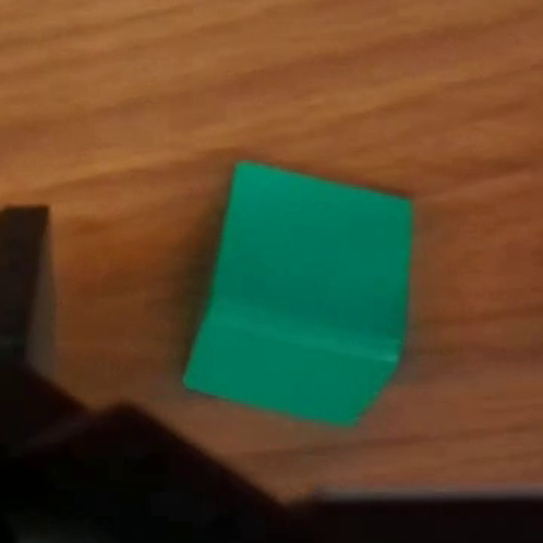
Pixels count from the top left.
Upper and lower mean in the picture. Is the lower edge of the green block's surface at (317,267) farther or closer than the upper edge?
Closer.
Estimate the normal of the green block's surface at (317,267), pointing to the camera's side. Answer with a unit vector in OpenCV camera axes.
x=0.13, y=-0.55, z=-0.83
